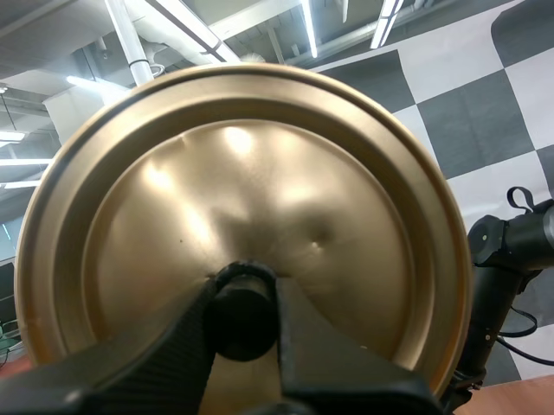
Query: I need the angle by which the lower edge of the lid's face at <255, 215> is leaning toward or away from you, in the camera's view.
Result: away by 1 degree
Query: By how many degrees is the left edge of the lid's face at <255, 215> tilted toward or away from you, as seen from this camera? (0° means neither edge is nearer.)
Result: away by 5 degrees
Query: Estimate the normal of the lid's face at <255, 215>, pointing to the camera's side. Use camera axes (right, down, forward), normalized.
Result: [-0.02, -0.01, -1.00]
